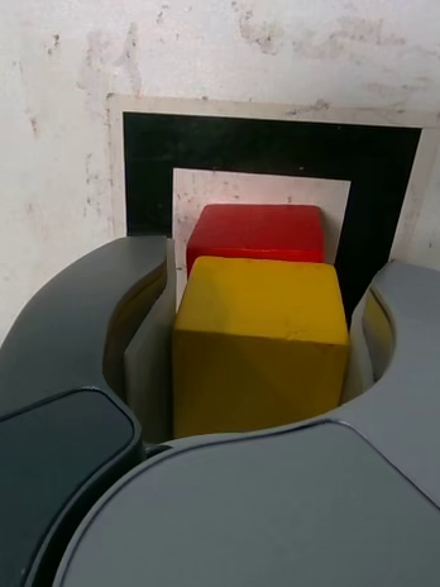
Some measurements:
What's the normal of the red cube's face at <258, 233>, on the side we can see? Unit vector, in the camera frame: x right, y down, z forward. [0.01, -0.87, -0.50]
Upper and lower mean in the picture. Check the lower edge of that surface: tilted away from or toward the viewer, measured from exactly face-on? toward the viewer
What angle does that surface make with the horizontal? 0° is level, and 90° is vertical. 89°
